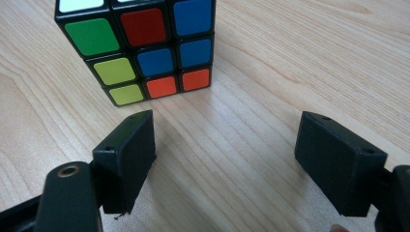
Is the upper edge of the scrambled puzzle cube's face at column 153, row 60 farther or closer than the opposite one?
closer
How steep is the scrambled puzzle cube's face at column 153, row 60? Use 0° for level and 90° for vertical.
89°
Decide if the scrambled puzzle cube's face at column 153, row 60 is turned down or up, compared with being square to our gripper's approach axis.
down
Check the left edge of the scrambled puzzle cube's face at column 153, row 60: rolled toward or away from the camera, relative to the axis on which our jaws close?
toward
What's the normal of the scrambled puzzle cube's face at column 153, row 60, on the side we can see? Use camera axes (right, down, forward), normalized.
[0.29, 0.83, -0.47]
